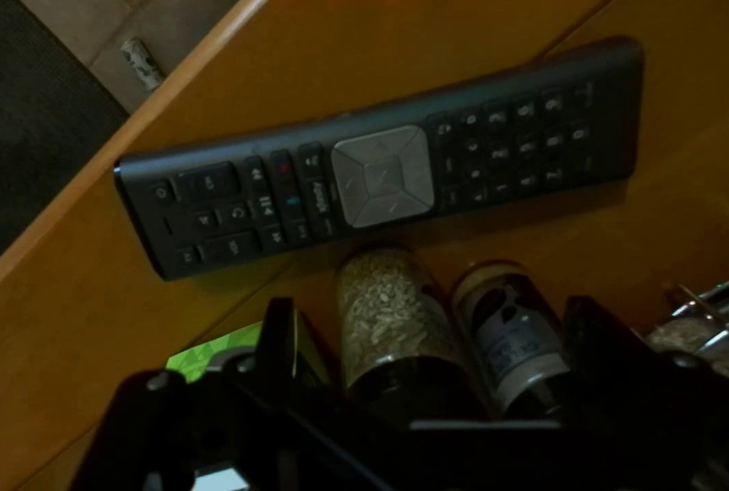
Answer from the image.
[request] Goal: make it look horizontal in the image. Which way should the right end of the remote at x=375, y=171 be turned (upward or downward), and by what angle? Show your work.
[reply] Ends: right x=649, y=102; left x=131, y=233
Result: turn it downward by 14 degrees
